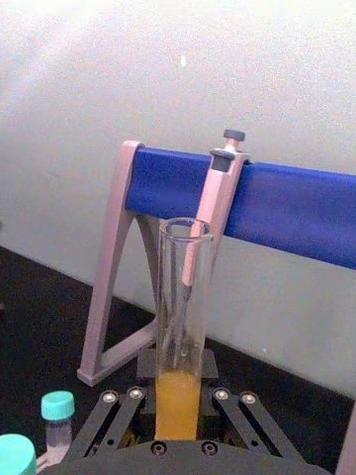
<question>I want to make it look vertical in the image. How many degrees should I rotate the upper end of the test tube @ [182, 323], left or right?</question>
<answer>Turn it 4 degrees left</answer>
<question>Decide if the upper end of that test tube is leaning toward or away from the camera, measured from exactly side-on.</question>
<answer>Toward the camera</answer>
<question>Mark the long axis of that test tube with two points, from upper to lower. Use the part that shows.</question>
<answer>[190, 218] and [173, 440]</answer>
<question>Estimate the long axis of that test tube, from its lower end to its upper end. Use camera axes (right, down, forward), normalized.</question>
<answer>(0.06, -0.93, -0.36)</answer>
